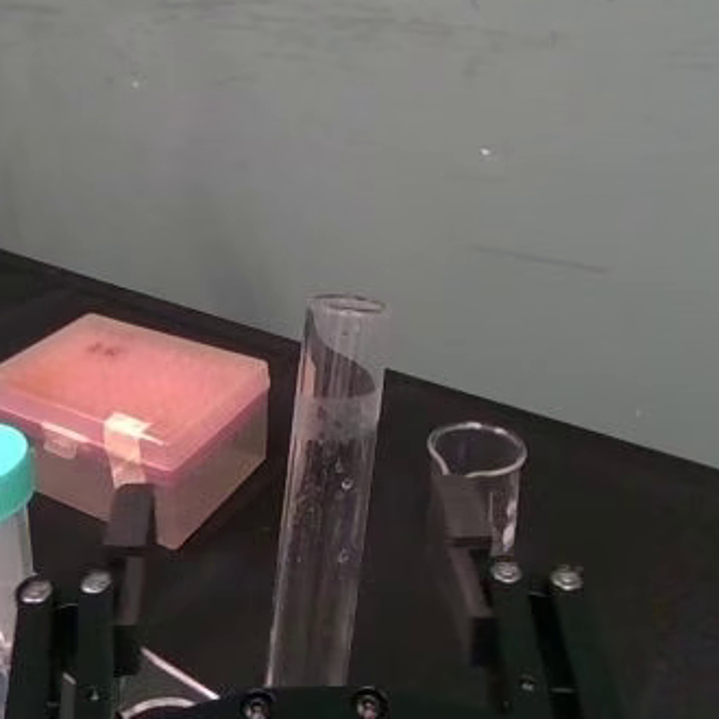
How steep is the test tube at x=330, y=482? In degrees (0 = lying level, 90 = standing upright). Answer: 78°.
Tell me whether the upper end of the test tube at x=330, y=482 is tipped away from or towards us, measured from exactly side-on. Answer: Towards us.
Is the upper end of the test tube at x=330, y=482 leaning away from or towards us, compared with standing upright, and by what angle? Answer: Away from us by 11°.
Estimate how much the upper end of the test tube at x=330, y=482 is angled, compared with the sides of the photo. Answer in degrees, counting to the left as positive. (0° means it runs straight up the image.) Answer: -6
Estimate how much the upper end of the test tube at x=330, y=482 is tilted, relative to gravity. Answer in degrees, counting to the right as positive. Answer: 6
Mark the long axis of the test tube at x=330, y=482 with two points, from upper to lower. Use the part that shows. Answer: x=349, y=296 and x=308, y=691
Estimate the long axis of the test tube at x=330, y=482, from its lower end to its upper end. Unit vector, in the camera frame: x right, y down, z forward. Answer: (0.11, -0.94, -0.33)
